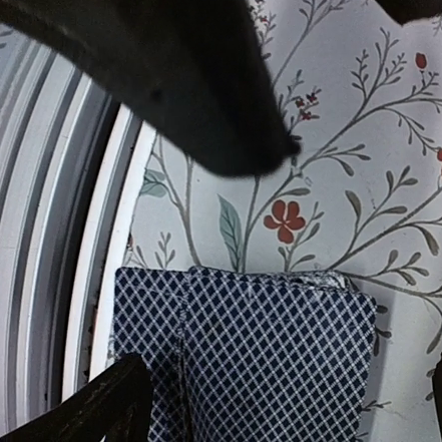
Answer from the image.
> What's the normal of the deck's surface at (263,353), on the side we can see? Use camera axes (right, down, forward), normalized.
x=-0.20, y=-0.11, z=-0.97
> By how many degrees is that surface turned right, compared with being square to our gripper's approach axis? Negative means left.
0
